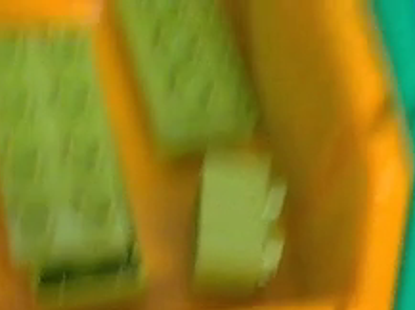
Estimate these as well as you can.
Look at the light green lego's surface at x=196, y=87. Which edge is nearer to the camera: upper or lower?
Lower

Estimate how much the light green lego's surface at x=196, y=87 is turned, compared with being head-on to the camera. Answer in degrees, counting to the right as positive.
4

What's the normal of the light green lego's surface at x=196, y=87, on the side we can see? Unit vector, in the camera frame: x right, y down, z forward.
[0.07, -0.48, -0.87]

